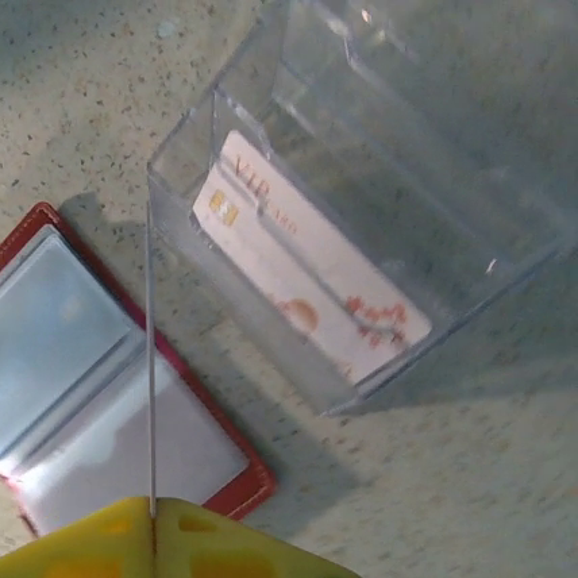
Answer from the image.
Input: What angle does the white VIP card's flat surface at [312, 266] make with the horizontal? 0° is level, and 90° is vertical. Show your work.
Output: Normal (right, down, forward): (-0.57, 0.42, -0.70)
Up: (-0.10, -0.07, -0.99)
Result: 44°.
